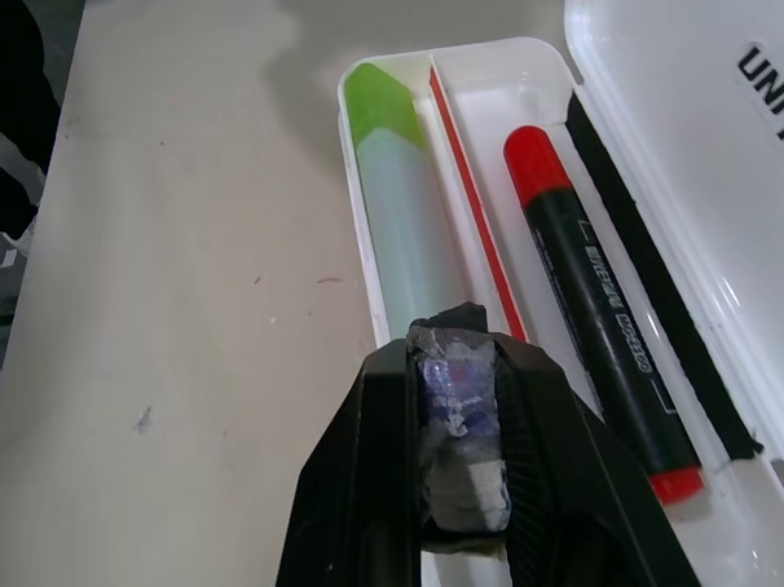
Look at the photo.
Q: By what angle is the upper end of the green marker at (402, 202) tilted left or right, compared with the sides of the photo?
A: 14 degrees left
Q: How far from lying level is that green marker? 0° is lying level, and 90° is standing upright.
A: 2 degrees
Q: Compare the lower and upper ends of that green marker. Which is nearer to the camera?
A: Lower
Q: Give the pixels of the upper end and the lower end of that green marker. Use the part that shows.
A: (368, 62) and (433, 329)
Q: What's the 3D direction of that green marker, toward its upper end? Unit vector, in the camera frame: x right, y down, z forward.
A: [-0.18, -0.87, 0.46]
